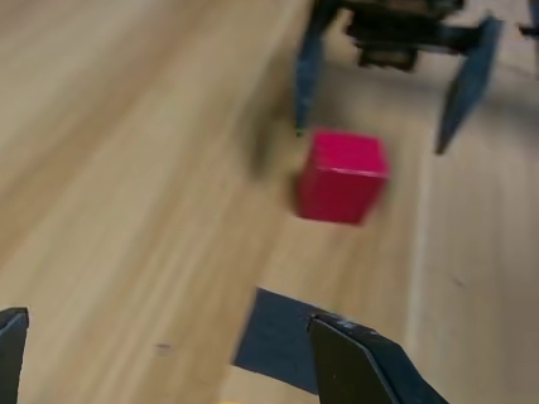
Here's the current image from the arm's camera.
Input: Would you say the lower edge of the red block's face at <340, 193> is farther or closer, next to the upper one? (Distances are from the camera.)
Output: farther
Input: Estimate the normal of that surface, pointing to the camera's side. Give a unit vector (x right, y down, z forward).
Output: (0.00, 0.63, -0.78)
